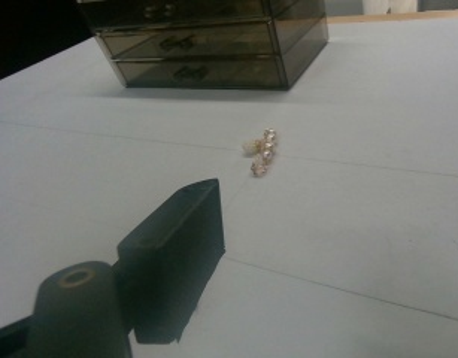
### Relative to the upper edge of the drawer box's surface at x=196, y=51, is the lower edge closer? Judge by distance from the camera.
no

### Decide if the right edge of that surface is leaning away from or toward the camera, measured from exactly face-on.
toward

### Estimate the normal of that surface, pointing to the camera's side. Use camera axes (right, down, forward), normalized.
(-0.50, 0.65, -0.57)

